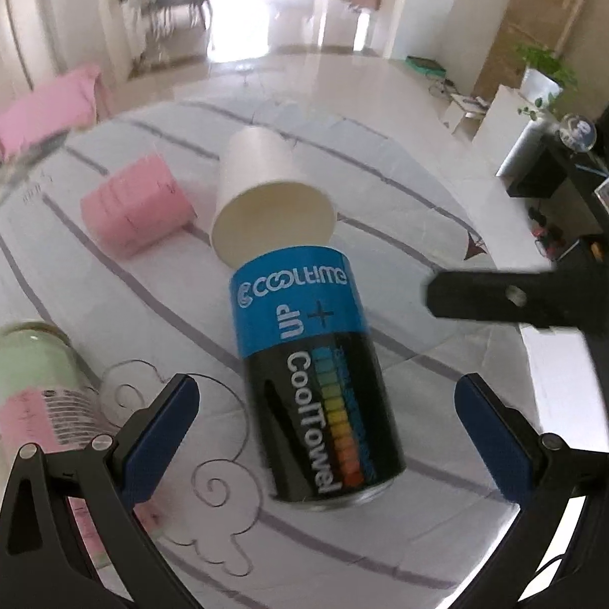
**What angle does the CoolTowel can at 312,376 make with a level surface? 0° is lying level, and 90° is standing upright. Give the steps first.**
Ends: lower 342,503; upper 286,247
Axis, upper to lower (right, down, forward): (0.19, 0.92, -0.35)
Up: (0.04, -0.40, -0.92)
Result: 2 deg

